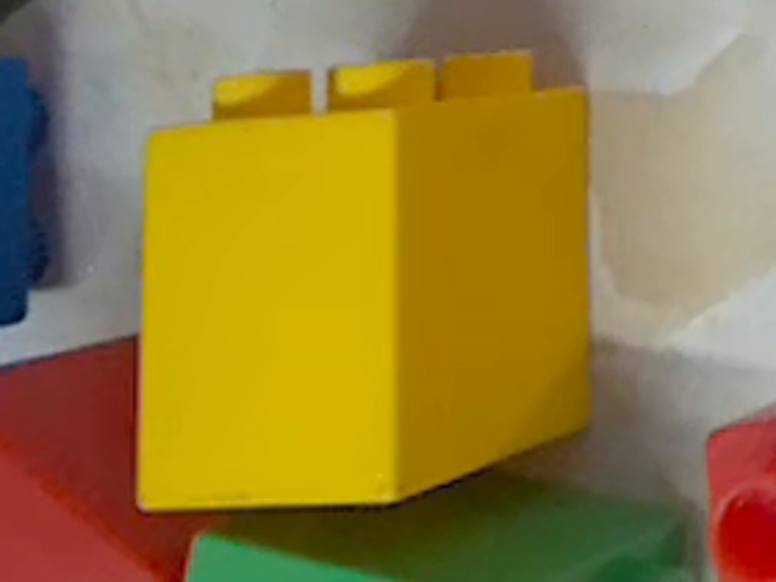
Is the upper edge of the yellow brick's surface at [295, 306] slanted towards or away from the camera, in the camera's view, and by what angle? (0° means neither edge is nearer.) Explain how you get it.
Normal (right, down, forward): x=-0.64, y=0.11, z=-0.76
Result: Towards by 9 degrees.
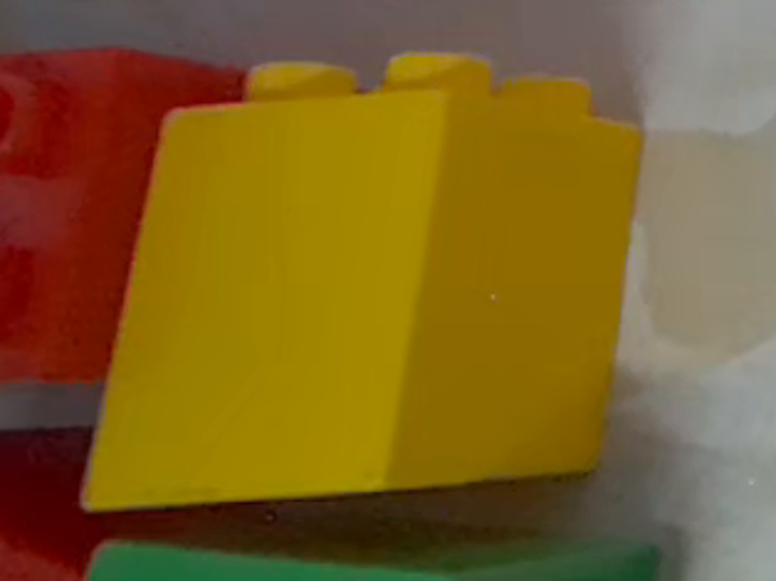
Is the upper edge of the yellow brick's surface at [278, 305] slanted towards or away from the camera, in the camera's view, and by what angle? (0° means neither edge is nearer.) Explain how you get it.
Normal (right, down, forward): x=-0.65, y=-0.10, z=-0.75
Result: Away by 8 degrees.
